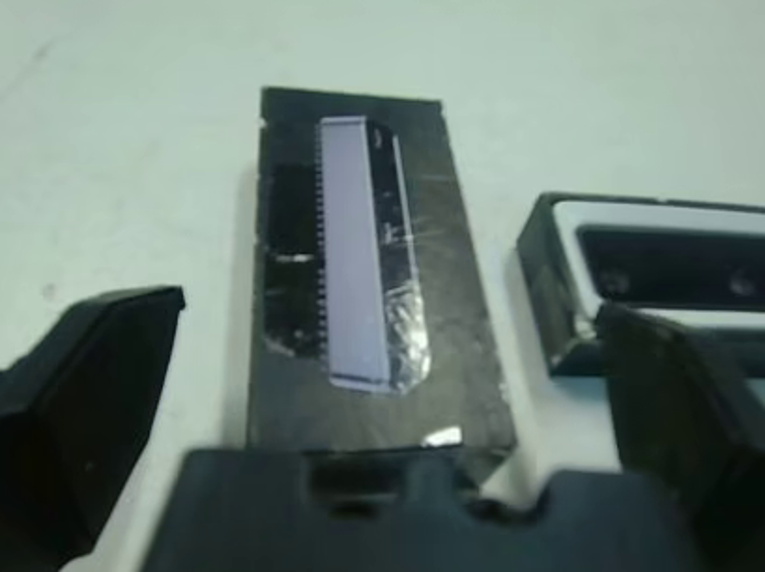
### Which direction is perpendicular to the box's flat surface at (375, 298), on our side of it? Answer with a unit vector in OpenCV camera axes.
x=0.12, y=-0.60, z=-0.79

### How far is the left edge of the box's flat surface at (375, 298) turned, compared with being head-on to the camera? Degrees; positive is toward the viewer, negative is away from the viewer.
7

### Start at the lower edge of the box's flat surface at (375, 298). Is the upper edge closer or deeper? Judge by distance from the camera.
deeper

